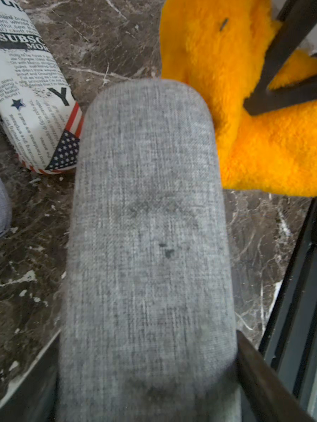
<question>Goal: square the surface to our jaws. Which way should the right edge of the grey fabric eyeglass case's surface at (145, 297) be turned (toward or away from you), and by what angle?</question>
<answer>Turn it 3 degrees toward me.</answer>
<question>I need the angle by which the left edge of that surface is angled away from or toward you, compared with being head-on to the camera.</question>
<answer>2 degrees toward.</answer>
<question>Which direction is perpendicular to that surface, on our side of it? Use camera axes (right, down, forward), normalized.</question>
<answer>[0.09, -0.30, -0.95]</answer>
